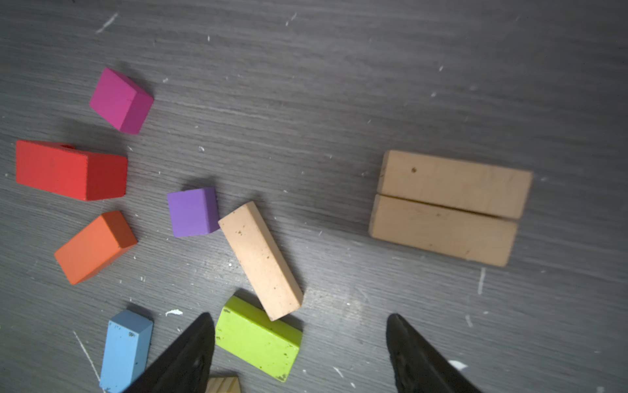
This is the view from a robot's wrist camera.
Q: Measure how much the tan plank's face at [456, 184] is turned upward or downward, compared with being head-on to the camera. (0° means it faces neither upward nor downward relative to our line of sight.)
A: downward by 3 degrees
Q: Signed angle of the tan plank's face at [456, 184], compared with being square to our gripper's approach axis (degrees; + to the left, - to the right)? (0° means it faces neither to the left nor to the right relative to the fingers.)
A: 11
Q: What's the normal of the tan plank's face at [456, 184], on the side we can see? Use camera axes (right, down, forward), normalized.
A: [-0.11, 0.08, -0.99]
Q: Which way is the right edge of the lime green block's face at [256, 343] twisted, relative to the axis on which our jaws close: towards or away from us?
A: towards us
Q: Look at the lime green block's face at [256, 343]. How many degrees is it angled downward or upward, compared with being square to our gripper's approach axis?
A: upward by 21 degrees
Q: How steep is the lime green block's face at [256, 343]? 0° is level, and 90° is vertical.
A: 1 degree
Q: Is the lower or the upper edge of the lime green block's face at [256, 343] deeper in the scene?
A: the lower edge
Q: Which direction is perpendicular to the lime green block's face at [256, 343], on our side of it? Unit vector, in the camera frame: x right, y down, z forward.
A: [-0.12, 0.09, -0.99]
